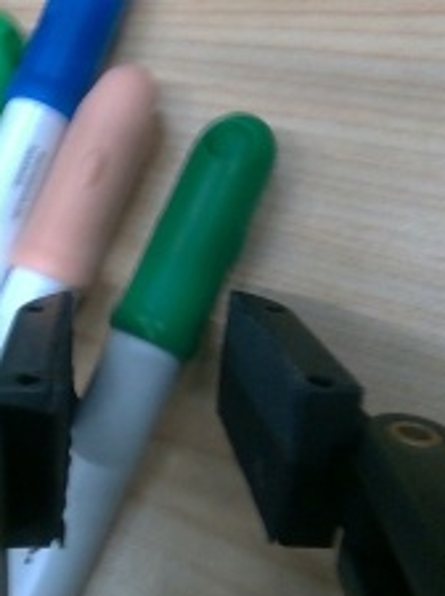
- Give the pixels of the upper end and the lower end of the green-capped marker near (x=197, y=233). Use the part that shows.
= (x=251, y=115) and (x=147, y=343)
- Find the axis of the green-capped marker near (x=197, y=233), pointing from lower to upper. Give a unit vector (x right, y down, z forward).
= x=0.39, y=-0.90, z=0.19
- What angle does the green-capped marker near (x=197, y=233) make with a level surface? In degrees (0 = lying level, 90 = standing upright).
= 0 deg
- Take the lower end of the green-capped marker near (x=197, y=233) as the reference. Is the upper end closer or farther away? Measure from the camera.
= farther away
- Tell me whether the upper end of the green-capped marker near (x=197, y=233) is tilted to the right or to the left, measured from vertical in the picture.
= to the right
